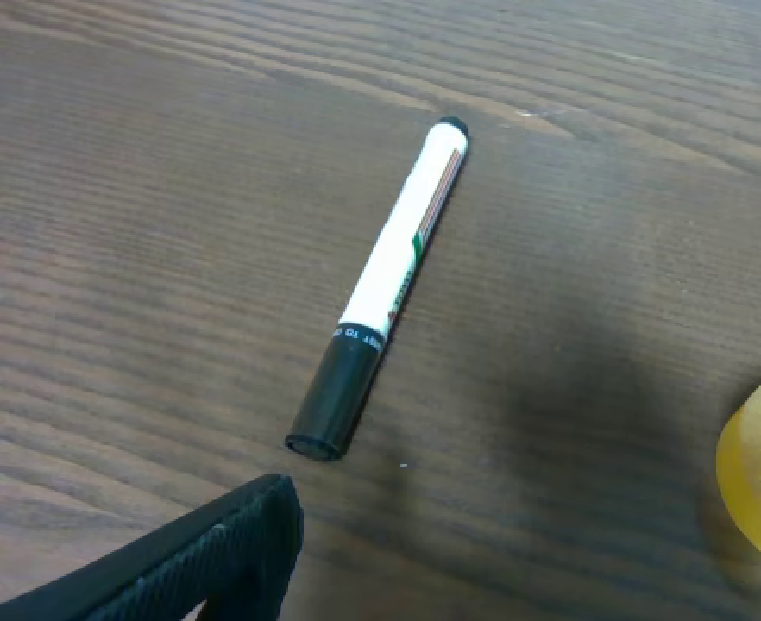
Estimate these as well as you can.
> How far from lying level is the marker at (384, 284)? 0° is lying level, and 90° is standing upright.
1 deg
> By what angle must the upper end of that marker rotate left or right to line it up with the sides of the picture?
turn it 24 deg left
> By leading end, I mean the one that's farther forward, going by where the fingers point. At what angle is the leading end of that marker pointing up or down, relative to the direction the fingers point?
31 deg up
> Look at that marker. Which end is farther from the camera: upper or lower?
upper
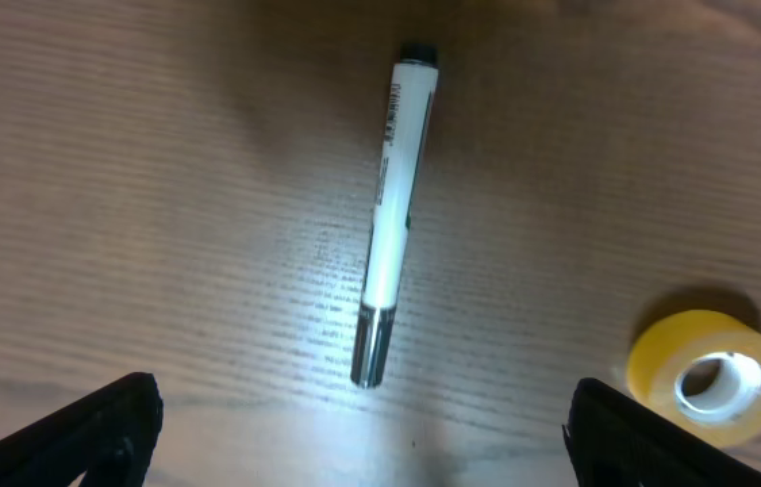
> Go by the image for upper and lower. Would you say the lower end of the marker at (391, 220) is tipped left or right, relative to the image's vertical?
left
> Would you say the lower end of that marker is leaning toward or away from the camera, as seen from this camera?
away
